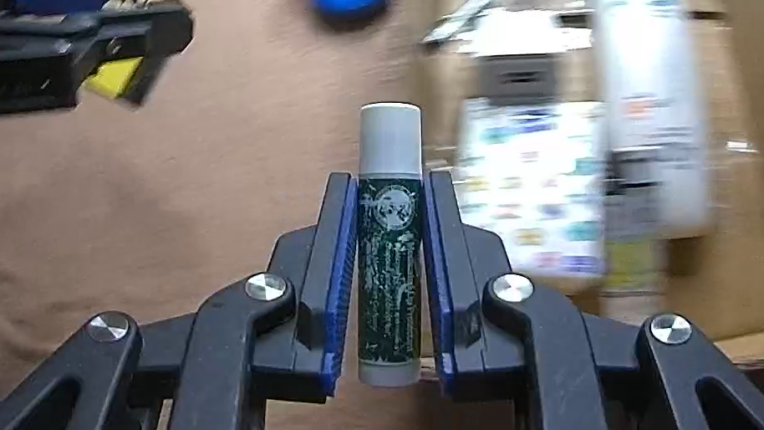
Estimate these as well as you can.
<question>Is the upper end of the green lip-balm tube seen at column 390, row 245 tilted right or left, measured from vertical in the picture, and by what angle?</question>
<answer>Left by 1 degree</answer>
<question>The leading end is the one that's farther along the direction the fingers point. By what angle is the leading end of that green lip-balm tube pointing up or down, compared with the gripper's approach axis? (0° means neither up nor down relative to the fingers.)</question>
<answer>Up by 57 degrees</answer>
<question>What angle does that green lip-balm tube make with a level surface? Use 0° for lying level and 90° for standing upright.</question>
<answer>15 degrees</answer>
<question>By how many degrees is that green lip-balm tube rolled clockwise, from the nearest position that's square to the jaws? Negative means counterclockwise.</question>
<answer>-1</answer>
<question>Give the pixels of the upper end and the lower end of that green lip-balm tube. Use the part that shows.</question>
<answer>column 388, row 103 and column 391, row 386</answer>
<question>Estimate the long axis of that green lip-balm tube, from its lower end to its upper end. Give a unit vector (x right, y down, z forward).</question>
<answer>[-0.01, -1.00, 0.01]</answer>
